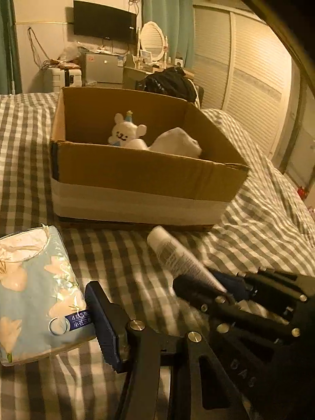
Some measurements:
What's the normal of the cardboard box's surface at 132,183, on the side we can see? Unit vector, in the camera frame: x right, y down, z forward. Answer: x=0.22, y=0.73, z=-0.64
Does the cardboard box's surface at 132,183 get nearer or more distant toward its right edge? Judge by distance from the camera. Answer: More distant.
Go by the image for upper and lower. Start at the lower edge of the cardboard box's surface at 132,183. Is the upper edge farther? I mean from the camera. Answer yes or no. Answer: No.
